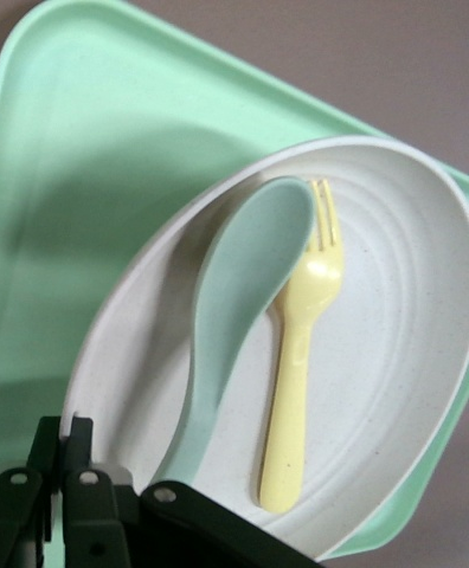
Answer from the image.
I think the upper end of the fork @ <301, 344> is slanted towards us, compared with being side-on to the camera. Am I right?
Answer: Yes
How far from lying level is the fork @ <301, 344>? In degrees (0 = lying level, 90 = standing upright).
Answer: 2 deg
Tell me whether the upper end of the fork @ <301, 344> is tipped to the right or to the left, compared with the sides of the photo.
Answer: Right
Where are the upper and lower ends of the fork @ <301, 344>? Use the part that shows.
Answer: <329, 180> and <270, 511>
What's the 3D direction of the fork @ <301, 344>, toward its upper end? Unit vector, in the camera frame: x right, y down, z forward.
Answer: (0.10, -0.95, -0.31)
